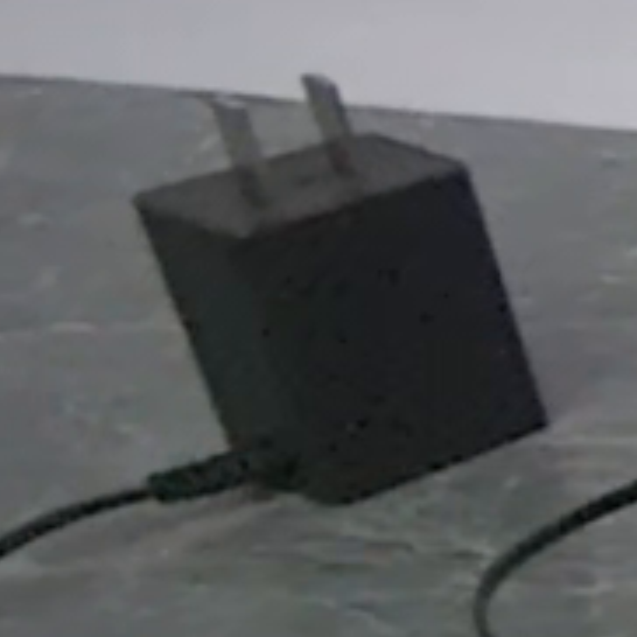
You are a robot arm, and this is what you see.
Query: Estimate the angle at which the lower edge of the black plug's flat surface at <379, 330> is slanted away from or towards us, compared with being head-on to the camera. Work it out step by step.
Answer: Normal (right, down, forward): [0.41, 0.28, -0.87]
Result: 18° away
